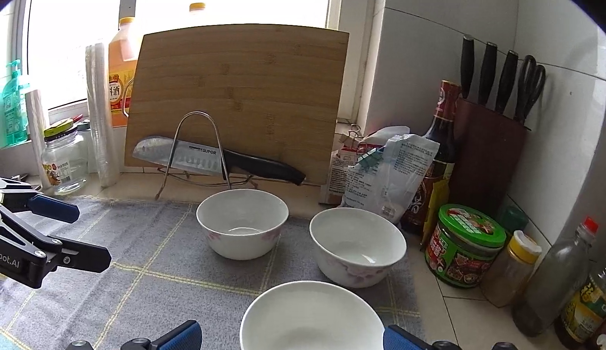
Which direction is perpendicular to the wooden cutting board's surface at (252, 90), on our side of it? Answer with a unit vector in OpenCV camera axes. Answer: [-0.04, 0.06, -1.00]
